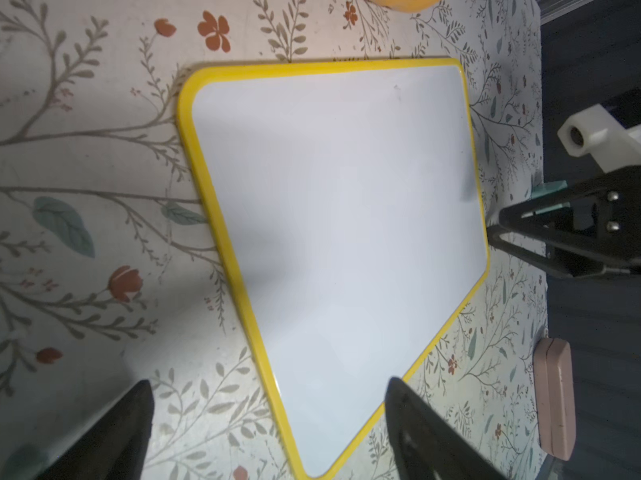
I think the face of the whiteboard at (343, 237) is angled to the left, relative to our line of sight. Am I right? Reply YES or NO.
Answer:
NO
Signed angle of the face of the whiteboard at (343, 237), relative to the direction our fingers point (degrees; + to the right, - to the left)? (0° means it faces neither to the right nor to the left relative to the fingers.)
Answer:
37
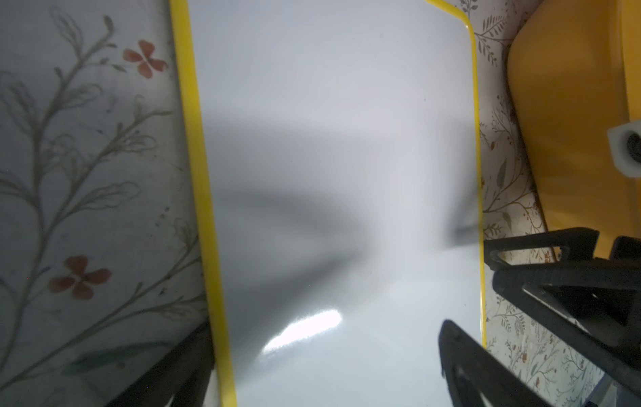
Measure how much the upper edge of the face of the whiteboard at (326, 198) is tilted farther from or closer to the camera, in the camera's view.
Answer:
3 degrees closer to the camera
